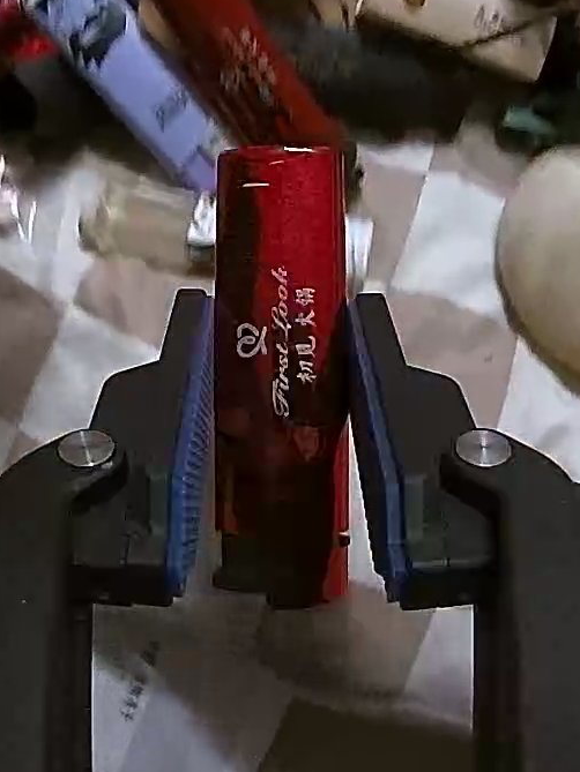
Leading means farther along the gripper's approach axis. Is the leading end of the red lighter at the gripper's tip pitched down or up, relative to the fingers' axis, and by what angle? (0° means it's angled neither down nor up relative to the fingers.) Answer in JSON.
{"direction": "up", "degrees": 58}
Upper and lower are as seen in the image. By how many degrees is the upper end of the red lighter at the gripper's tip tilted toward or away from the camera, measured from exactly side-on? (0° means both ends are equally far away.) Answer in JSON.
{"direction": "toward", "degrees": 3}
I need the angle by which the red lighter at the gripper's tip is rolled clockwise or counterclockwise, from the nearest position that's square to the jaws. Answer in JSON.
{"direction": "counterclockwise", "degrees": 3}
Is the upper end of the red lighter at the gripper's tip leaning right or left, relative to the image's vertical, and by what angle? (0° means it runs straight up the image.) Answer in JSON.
{"direction": "left", "degrees": 2}
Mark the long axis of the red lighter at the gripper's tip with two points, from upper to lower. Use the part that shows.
x=272, y=146 and x=290, y=607
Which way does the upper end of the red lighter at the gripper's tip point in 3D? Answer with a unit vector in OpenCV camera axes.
[-0.04, -1.00, -0.06]
